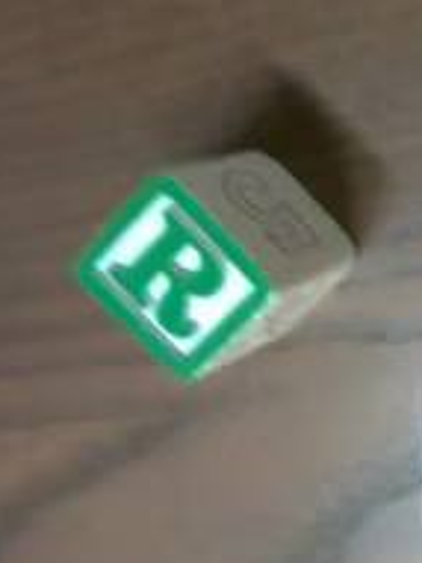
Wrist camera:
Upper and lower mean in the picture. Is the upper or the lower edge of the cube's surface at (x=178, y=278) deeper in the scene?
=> Lower
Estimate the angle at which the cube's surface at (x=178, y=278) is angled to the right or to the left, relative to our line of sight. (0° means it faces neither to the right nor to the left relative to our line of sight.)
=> Left by 37 degrees
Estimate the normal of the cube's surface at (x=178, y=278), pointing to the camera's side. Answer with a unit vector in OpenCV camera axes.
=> [-0.56, 0.24, -0.79]
